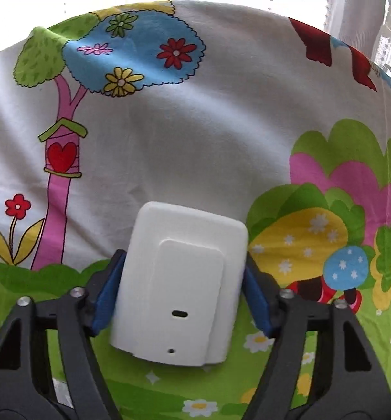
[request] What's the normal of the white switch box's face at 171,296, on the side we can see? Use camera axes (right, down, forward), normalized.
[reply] (0.14, -0.37, -0.92)
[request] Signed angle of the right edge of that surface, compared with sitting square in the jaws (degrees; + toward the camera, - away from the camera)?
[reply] -5
